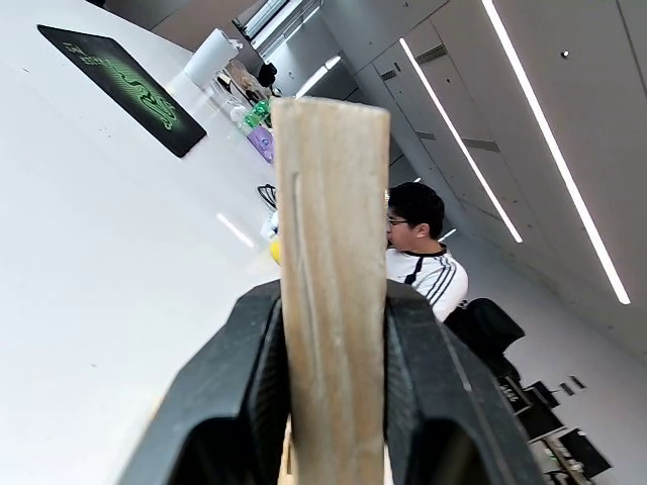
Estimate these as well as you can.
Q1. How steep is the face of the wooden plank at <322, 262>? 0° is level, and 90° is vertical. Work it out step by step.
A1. Normal (right, down, forward): [-0.01, 0.07, -1.00]
Up: [0.76, -0.62, -0.20]
Result: 81°

